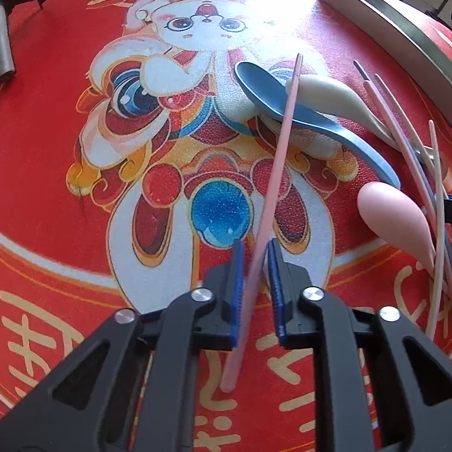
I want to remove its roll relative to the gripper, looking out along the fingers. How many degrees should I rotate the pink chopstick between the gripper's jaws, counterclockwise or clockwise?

turn it 15° counterclockwise

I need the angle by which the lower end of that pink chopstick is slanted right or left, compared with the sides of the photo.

12° left

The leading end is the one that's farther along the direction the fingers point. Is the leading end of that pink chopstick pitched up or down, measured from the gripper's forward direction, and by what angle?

56° up

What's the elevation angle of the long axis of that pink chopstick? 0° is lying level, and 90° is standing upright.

6°

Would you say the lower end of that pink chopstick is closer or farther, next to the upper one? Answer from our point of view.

closer

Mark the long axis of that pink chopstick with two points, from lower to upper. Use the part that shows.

(227, 392) and (299, 53)

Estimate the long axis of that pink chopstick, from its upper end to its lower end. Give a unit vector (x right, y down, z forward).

x=-0.24, y=0.96, z=-0.14

